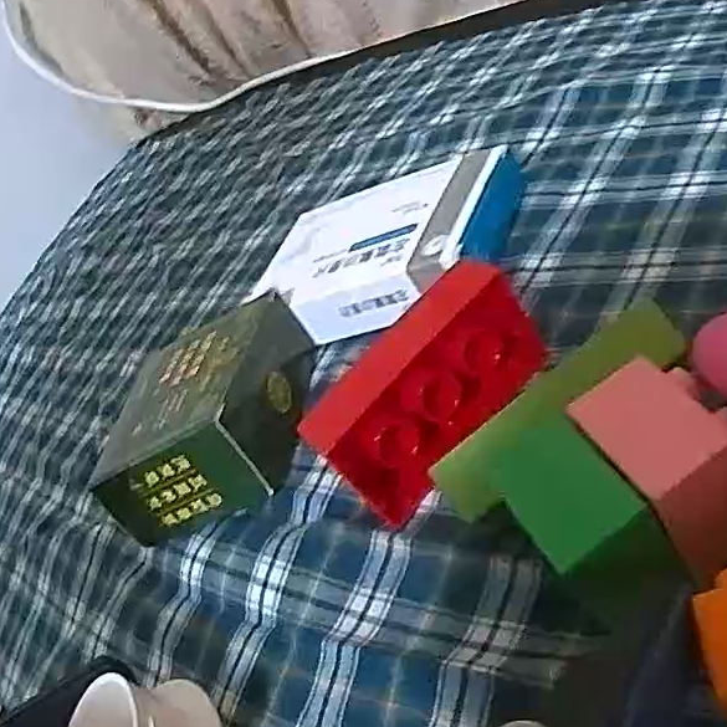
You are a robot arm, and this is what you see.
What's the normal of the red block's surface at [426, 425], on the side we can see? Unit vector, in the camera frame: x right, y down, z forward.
[0.42, 0.26, -0.87]
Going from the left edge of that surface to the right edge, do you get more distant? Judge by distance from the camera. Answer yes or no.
yes
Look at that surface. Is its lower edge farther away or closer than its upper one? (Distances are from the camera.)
farther away
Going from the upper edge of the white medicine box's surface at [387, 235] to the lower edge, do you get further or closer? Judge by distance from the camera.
closer
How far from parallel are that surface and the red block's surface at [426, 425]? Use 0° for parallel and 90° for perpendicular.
87°
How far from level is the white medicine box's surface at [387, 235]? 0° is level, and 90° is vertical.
1°
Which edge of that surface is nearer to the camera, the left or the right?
right
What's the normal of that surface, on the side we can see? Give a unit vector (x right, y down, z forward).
[-0.56, -0.65, -0.52]
